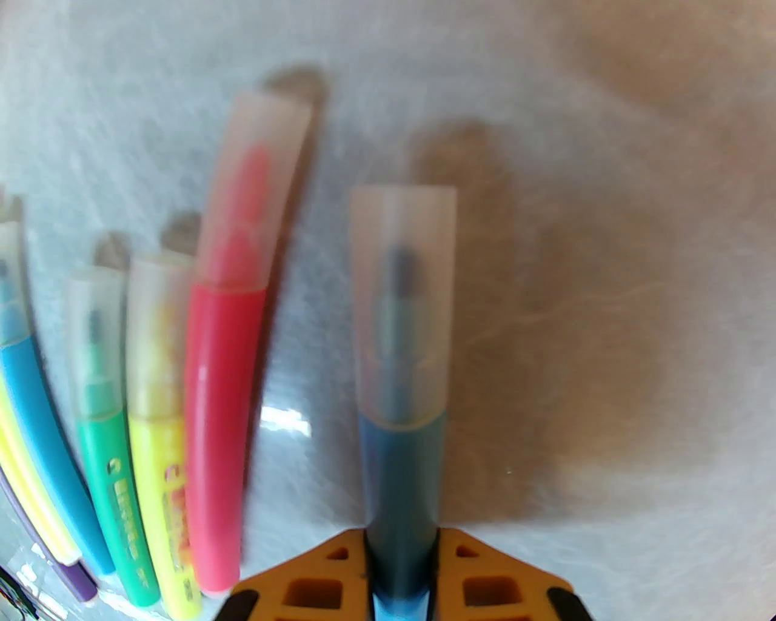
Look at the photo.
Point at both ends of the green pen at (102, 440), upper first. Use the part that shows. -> (96, 267) and (146, 606)
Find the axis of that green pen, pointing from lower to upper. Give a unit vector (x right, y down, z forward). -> [0.21, -0.96, -0.20]
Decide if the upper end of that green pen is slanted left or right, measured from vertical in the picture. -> Left
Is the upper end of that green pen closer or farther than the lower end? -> Closer
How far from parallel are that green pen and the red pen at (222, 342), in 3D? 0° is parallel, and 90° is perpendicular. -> 1 degree
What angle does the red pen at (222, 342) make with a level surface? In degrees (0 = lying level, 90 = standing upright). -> 4 degrees
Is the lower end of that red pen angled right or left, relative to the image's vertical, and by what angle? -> 6 degrees left
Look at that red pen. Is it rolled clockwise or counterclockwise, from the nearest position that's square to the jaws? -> Clockwise
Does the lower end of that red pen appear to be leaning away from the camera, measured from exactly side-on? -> Yep
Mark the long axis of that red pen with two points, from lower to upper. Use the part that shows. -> (219, 593) and (275, 95)
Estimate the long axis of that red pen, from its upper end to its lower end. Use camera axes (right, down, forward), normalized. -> [-0.23, 0.96, 0.18]
